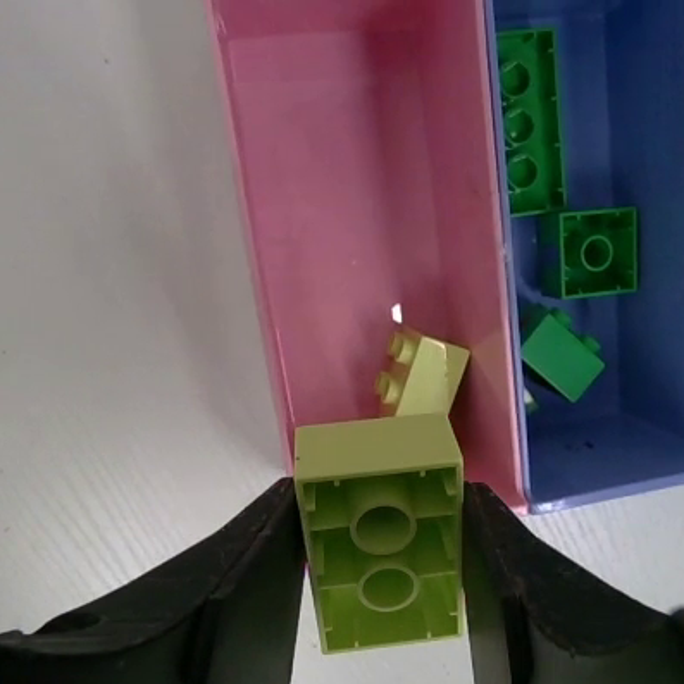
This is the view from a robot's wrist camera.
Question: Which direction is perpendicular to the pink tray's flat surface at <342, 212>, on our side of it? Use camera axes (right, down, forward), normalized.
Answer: (0.11, 0.13, -0.99)

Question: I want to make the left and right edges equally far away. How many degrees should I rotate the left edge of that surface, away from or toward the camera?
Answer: turn it 6 degrees away from the camera

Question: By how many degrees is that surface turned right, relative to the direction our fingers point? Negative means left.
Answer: 14

